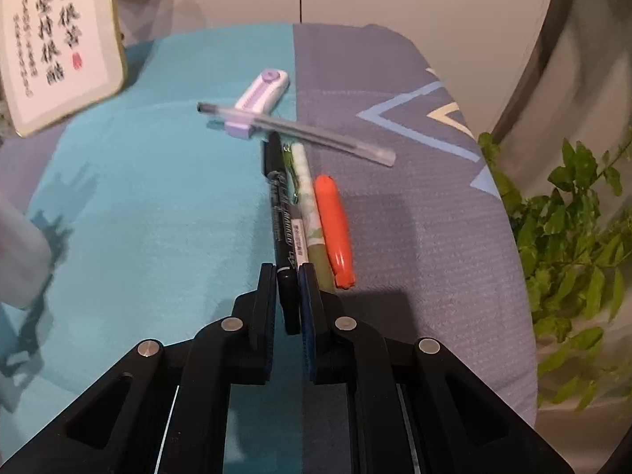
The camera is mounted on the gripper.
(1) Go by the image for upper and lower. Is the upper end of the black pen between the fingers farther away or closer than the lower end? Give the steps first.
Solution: Ends: upper (271, 132); lower (293, 334)
Axis, lower to upper (right, down, forward): (-0.17, -0.84, 0.52)
Result: Farther away.
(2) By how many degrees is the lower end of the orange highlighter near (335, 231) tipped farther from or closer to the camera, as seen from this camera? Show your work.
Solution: Ends: lower (346, 288); upper (323, 174)
Axis, upper to lower (right, down, forward): (0.15, 0.91, -0.38)
Result: Closer by 24 deg.
